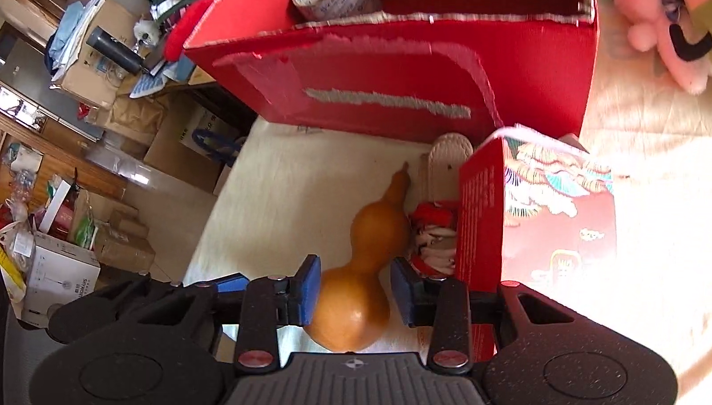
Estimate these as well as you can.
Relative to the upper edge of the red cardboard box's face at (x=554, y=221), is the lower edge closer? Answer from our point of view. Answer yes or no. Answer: Yes
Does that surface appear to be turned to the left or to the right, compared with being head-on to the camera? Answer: Right
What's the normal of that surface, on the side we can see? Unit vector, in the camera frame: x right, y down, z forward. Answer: [0.09, -0.29, -0.95]
